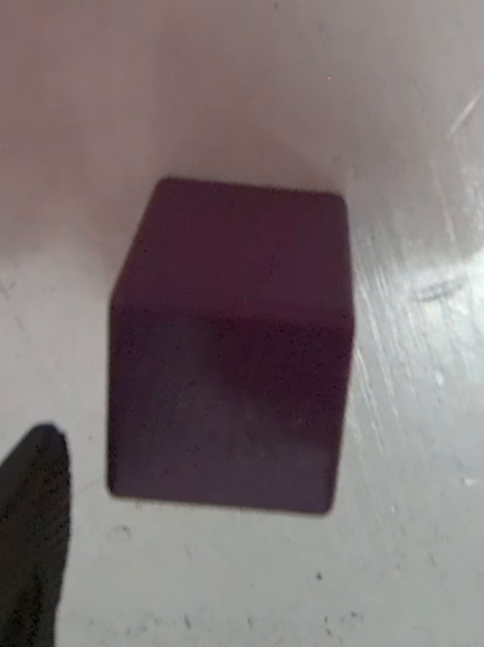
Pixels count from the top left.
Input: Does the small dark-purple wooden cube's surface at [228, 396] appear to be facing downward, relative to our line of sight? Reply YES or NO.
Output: YES
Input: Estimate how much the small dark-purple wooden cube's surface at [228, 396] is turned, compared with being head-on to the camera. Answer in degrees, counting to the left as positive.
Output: 6
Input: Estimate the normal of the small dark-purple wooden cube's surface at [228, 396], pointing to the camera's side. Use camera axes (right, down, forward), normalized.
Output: x=-0.07, y=0.57, z=-0.82
